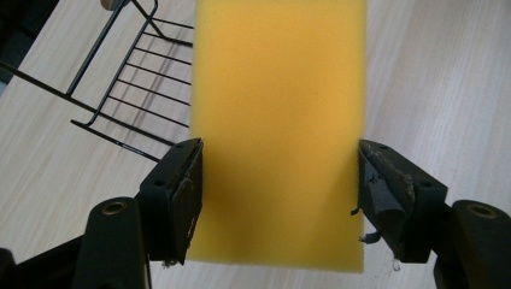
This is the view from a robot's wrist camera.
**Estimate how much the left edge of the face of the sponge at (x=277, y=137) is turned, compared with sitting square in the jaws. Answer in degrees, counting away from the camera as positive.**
4

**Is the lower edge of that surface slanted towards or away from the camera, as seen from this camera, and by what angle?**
Towards by 5°.

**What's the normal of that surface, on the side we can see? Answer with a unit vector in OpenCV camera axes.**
[-0.08, -0.06, -0.99]

